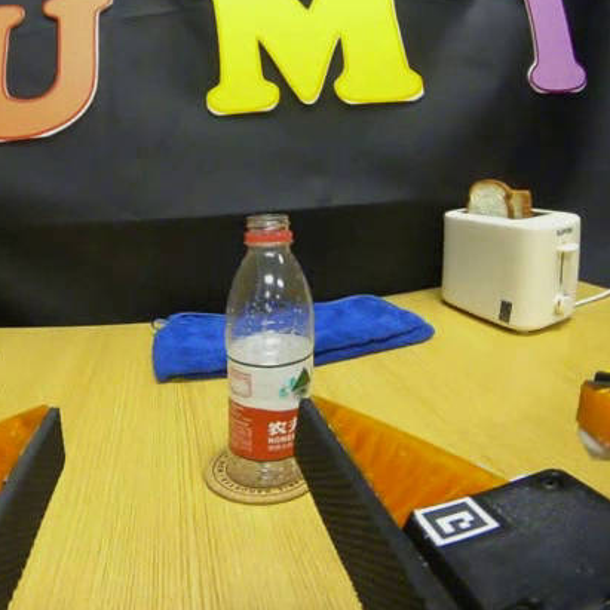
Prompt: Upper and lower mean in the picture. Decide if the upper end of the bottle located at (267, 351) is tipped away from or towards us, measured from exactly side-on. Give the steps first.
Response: Ends: upper (273, 214); lower (254, 487)
Axis, lower to upper (right, down, forward): [0.04, -0.99, -0.16]
Result: towards

